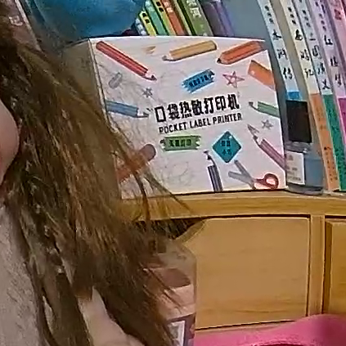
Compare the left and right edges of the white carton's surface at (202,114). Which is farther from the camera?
the right edge

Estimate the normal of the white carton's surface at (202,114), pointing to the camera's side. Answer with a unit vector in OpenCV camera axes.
[0.42, 0.05, -0.90]

